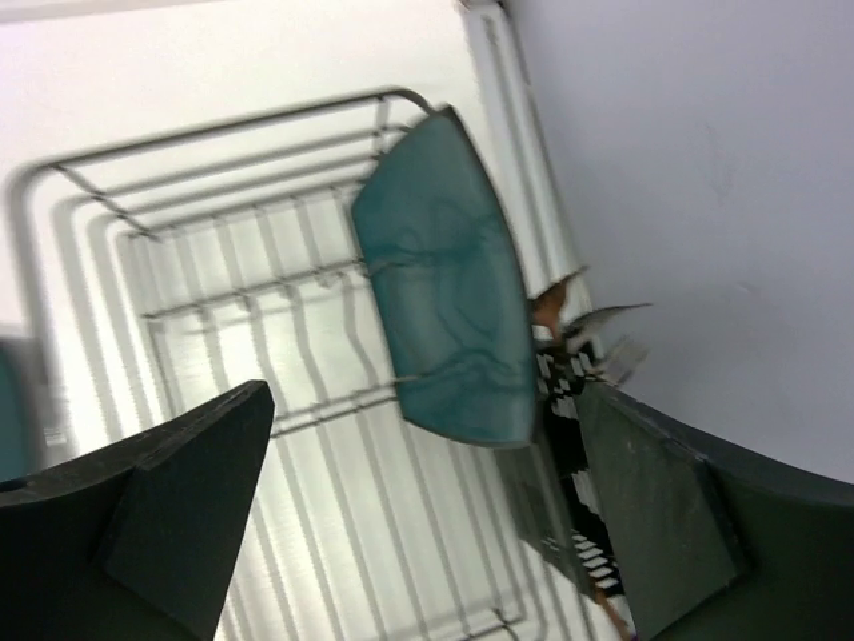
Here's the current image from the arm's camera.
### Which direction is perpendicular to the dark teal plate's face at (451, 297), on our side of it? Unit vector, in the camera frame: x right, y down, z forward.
[-0.88, 0.23, -0.41]

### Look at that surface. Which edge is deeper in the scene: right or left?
Left.

